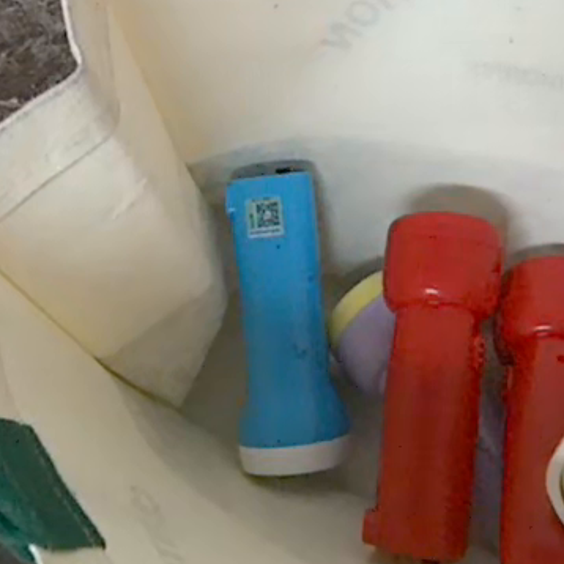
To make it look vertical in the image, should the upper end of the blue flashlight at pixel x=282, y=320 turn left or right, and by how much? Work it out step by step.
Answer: Ends: upper x=265, y=165; lower x=300, y=475
Result: turn it right by 7 degrees
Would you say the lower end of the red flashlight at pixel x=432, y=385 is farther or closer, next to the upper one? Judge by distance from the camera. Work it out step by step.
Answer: Ends: lower x=420, y=562; upper x=442, y=212
Axis, upper to lower (right, down, forward): (-0.10, 0.97, -0.23)
Result: closer
